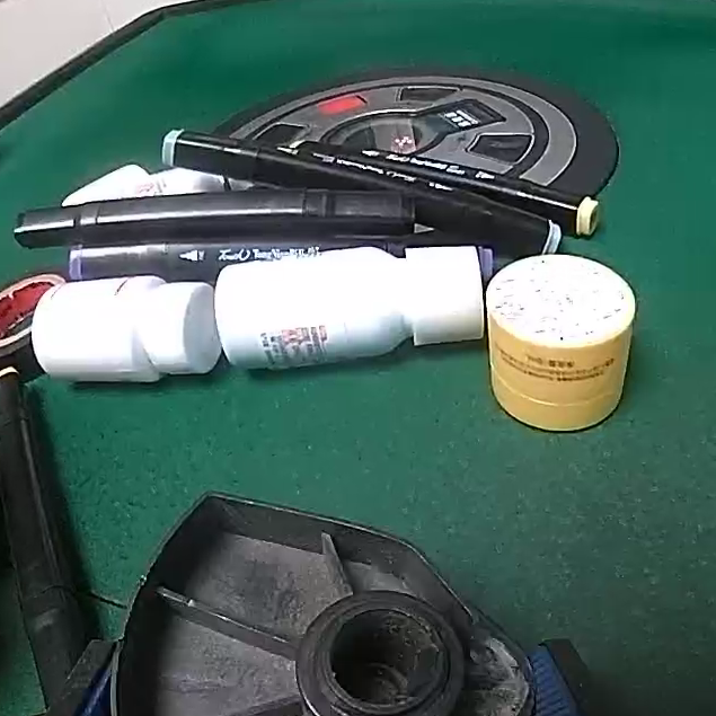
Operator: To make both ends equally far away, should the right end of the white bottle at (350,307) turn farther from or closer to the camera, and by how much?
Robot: Turn it 2 degrees farther from the camera.
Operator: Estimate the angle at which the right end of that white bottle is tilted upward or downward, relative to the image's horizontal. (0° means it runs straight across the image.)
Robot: 11 degrees upward.
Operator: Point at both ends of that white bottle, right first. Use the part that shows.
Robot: (484,284) and (218,334)
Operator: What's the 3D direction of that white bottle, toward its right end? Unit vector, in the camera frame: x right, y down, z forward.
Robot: x=0.98, y=-0.18, z=-0.04
